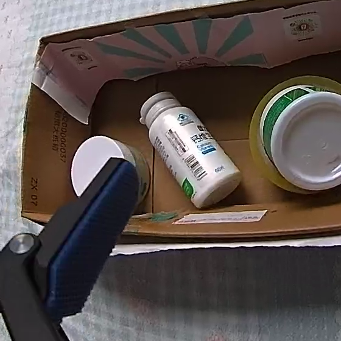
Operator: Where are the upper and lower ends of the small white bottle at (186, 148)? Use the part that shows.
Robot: (150, 96) and (224, 197)
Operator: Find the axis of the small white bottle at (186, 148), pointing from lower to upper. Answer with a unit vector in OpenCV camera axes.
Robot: x=-0.51, y=-0.75, z=0.41
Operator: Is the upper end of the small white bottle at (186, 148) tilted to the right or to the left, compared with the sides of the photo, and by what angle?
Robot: left by 36°
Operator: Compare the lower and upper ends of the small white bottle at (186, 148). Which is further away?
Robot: upper
